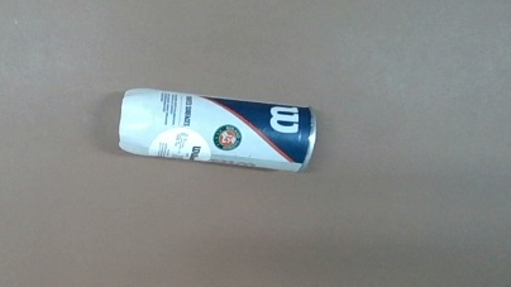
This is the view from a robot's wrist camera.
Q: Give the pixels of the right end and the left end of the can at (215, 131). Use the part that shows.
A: (315, 142) and (119, 120)
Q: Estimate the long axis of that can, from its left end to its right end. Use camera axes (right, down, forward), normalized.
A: x=0.98, y=0.13, z=0.18
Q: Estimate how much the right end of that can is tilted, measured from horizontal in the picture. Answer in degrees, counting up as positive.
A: -7
